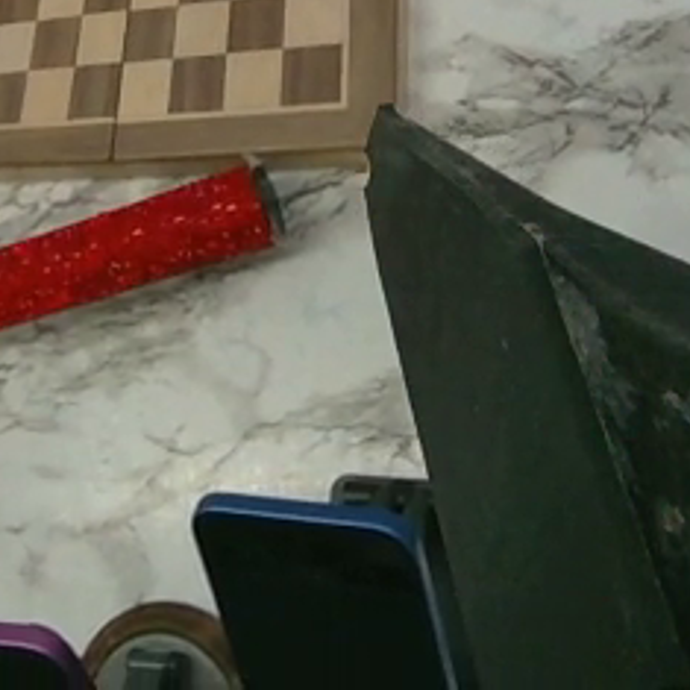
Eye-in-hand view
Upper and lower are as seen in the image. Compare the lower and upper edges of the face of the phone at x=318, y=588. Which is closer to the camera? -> upper
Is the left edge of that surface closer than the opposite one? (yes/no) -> no
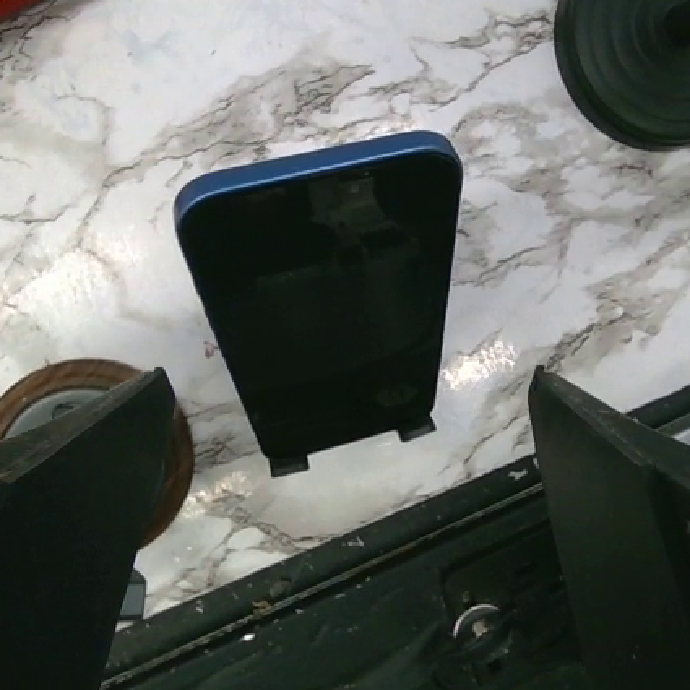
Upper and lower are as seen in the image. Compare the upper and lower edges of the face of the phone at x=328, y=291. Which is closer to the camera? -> upper
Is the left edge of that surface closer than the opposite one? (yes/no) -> yes
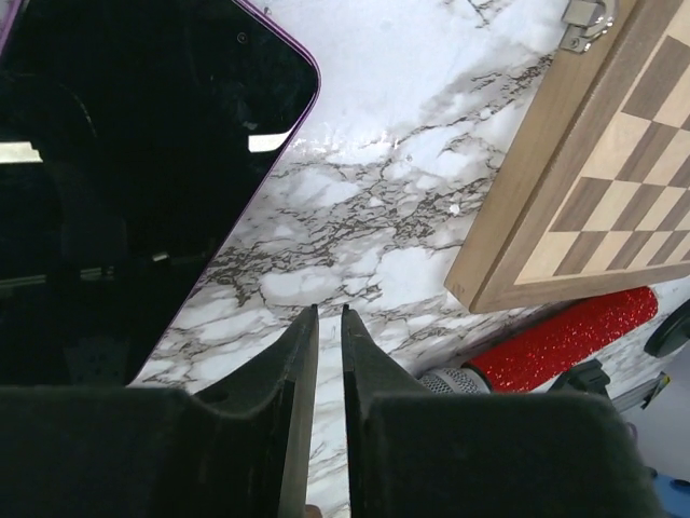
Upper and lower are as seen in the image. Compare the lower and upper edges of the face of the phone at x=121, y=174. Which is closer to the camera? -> upper
